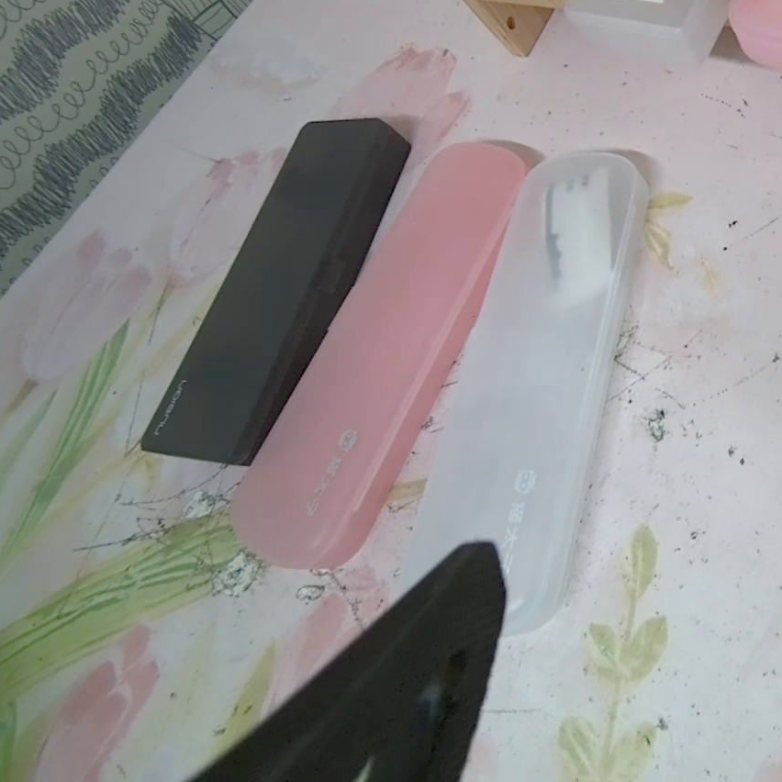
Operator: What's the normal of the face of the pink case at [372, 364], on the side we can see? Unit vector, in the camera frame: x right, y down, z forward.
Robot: x=-0.66, y=-0.30, z=-0.69
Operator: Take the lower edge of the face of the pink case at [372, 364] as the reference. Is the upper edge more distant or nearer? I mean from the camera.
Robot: more distant
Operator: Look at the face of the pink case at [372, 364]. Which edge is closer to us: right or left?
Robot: the right edge
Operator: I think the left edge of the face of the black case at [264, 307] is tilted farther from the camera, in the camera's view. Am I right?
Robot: yes
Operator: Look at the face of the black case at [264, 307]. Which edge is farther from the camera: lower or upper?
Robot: the upper edge
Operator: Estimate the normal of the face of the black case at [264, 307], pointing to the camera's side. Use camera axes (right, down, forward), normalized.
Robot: x=-0.67, y=-0.28, z=-0.68
